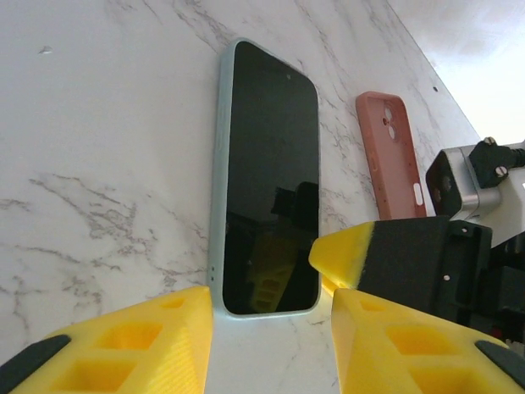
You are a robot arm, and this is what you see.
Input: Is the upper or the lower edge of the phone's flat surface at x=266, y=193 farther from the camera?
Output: the upper edge
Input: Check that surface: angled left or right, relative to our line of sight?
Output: right
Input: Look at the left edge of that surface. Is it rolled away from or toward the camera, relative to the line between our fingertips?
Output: toward
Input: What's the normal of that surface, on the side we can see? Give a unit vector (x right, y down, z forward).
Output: [0.66, -0.16, -0.73]
